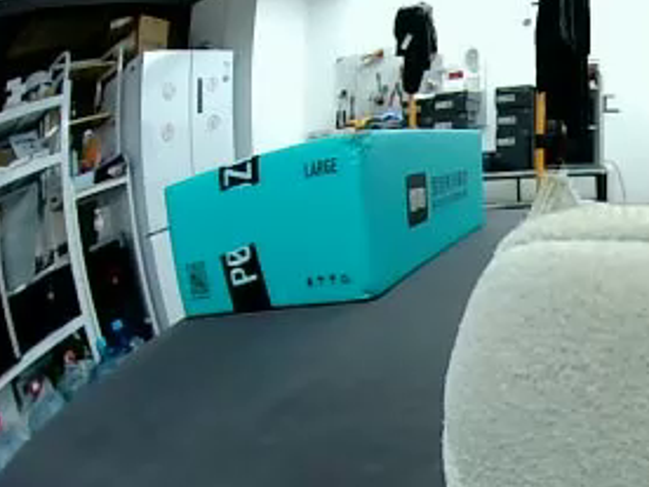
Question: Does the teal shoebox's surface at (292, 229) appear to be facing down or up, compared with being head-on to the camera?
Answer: down

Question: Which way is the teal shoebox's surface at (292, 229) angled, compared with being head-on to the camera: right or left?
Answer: left

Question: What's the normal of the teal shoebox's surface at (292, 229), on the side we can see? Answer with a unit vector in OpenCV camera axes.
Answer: [-0.51, 0.23, -0.83]

